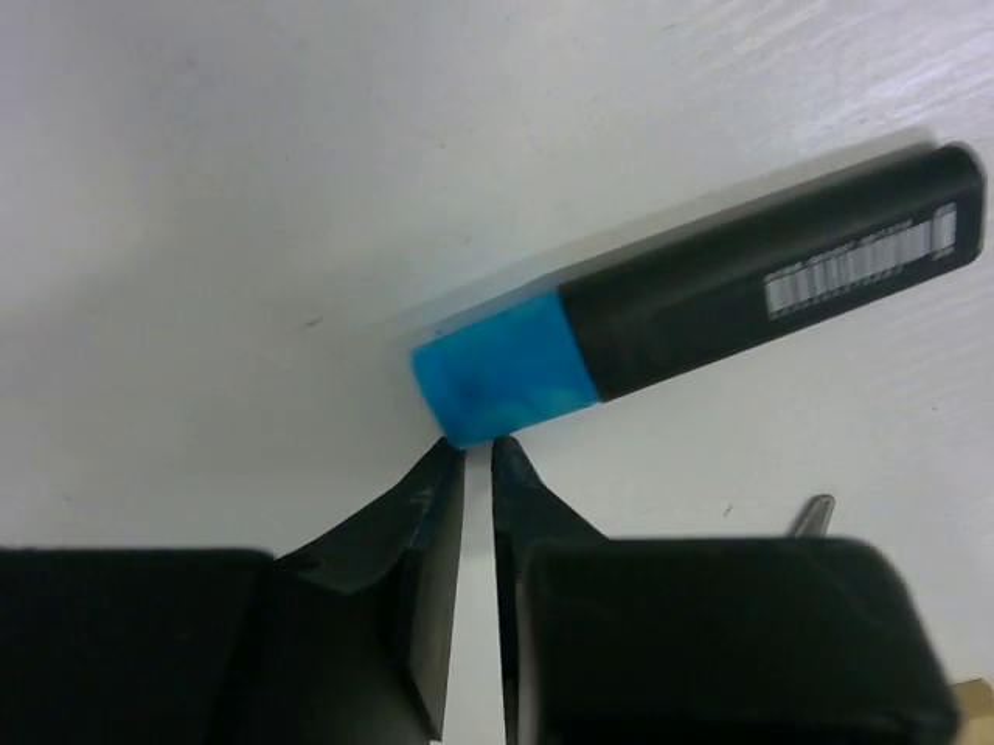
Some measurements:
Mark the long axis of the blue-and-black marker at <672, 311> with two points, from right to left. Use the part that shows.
<989, 191> and <427, 404>
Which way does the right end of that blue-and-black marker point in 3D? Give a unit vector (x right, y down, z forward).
[0.91, -0.35, -0.21]
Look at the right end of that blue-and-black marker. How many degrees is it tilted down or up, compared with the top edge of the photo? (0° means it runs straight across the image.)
up by 21 degrees
